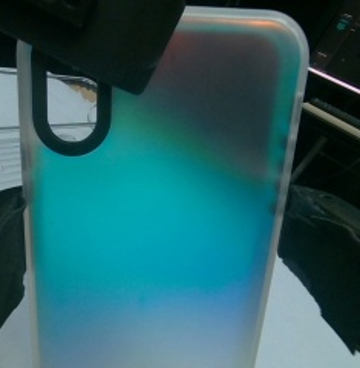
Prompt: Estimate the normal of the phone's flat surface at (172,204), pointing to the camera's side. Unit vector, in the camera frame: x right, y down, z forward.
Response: (0.20, 0.30, -0.93)

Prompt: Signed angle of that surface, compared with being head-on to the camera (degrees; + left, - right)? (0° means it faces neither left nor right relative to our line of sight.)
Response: -11

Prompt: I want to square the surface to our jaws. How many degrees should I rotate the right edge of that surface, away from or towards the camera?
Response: Turn it towards the camera by 2°

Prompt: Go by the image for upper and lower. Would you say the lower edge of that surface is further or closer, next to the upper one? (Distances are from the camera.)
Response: Further

